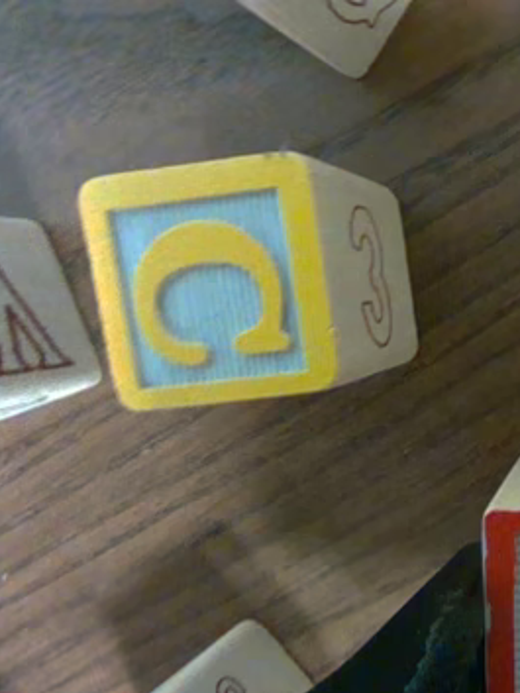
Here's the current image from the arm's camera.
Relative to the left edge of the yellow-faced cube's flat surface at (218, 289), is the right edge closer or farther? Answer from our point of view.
closer
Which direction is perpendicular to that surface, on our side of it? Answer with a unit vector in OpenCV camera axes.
(-0.50, 0.10, -0.86)
